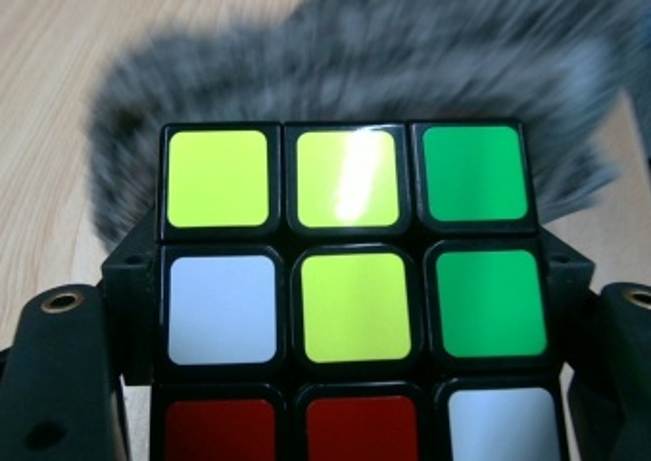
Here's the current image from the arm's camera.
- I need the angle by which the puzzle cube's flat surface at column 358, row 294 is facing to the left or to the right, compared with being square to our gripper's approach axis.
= to the left by 1°
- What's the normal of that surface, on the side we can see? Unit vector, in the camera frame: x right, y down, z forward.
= x=0.06, y=-0.21, z=-0.98
